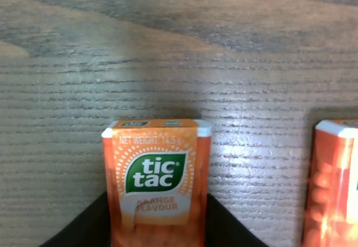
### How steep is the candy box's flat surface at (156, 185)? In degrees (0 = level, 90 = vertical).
1 degree

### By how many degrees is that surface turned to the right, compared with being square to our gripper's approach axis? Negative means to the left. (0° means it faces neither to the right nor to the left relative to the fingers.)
3

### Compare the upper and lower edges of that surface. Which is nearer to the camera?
the upper edge

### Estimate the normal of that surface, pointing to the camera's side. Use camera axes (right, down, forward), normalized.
x=0.10, y=0.19, z=-0.98

